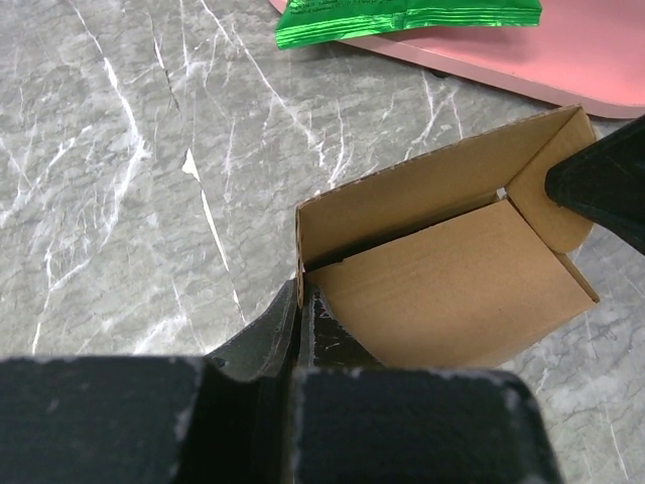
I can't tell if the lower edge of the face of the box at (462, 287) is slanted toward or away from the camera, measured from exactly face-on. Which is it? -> Toward the camera.
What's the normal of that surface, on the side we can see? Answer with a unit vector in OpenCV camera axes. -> [0.02, -0.43, -0.90]
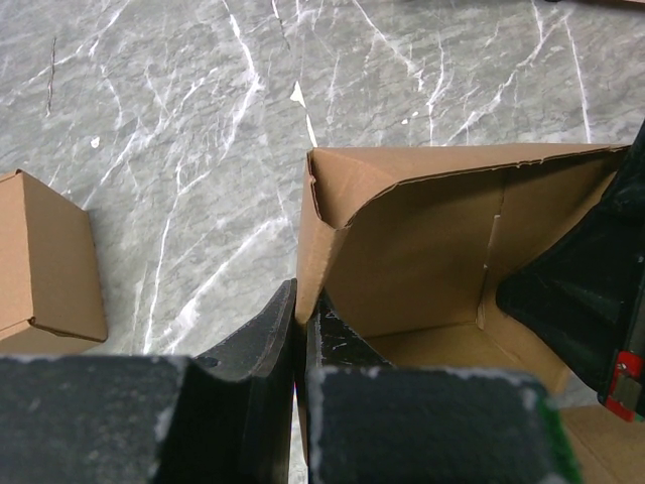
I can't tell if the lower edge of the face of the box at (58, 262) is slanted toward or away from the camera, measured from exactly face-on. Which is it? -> Toward the camera.
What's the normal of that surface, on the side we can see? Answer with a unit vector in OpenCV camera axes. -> [0.91, -0.41, 0.00]
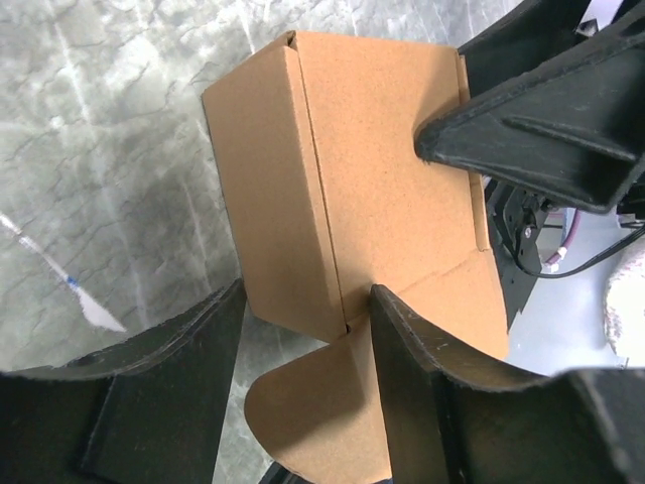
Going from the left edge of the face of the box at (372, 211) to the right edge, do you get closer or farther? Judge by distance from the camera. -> Farther.
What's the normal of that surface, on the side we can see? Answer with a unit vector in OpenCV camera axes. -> [0.66, 0.02, -0.75]
